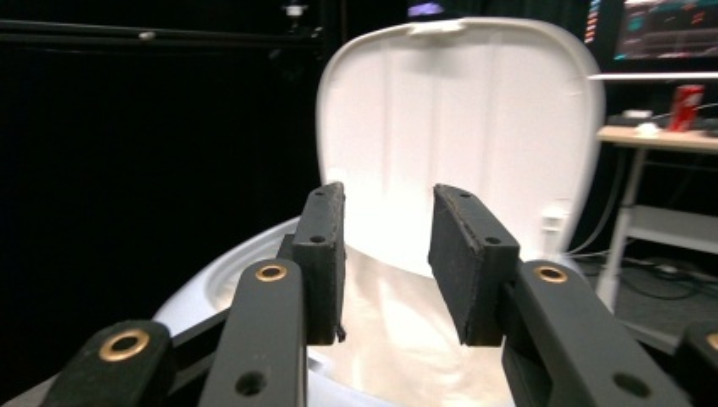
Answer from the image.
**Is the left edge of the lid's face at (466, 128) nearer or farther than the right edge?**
Farther.

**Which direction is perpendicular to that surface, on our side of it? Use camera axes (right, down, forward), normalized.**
[-0.57, 0.27, -0.78]

